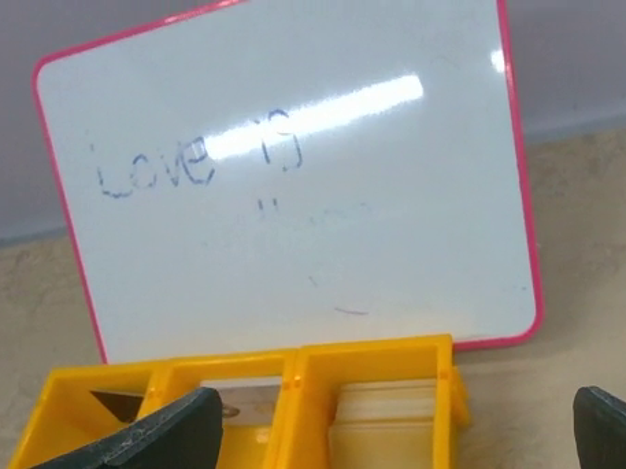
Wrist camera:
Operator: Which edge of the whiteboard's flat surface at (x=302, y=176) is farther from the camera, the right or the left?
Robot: The left edge
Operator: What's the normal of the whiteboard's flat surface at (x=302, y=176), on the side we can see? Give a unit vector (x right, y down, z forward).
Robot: x=-0.40, y=0.06, z=-0.92
